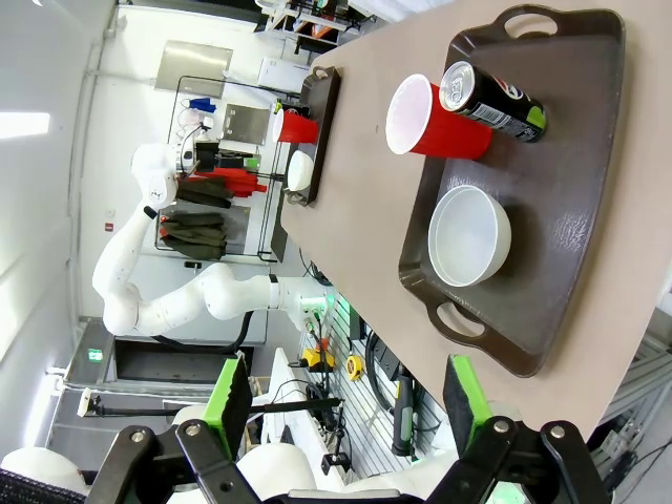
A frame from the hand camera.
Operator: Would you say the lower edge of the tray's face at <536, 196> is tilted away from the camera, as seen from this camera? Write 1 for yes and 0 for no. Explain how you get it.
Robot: Normal (right, down, forward): x=-0.91, y=-0.08, z=-0.41
Result: 0
